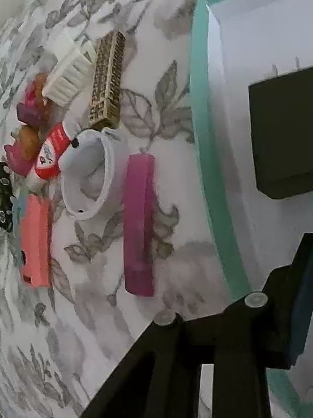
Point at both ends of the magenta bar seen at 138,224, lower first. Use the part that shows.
141,296 and 143,152
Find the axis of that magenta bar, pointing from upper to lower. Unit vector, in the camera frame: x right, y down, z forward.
x=-0.06, y=0.99, z=-0.11
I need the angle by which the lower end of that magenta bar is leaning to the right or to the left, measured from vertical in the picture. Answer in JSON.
{"direction": "left", "degrees": 1}
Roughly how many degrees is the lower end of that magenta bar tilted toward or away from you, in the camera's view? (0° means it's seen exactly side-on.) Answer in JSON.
{"direction": "toward", "degrees": 3}
